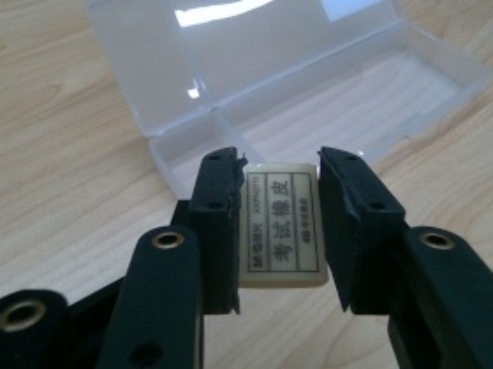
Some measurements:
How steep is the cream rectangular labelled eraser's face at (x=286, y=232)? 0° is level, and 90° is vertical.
2 degrees
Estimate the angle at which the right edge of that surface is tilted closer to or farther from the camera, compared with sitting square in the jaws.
farther from the camera by 2 degrees
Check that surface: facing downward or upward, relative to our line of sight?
upward
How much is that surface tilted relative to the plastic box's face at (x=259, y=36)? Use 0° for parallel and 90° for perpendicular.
44 degrees
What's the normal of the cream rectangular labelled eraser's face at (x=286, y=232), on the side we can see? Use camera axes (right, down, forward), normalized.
(0.05, -0.54, -0.84)
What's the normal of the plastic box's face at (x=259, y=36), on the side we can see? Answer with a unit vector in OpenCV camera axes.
(0.49, 0.07, -0.87)
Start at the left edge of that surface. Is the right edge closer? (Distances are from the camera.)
no
